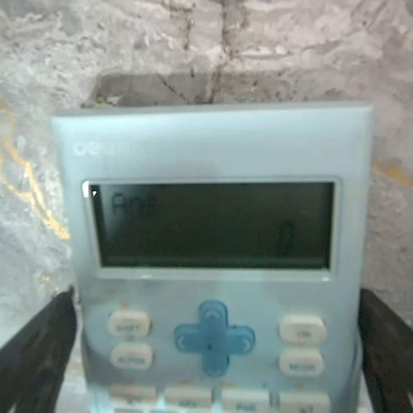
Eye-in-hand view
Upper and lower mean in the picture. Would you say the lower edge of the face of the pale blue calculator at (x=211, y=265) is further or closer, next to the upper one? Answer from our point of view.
Further
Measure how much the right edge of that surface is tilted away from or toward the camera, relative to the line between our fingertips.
Toward the camera by 4°
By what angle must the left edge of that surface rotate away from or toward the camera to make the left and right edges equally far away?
Turn it toward the camera by 5°
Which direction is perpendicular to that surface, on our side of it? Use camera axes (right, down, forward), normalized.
(-0.08, 0.42, -0.90)
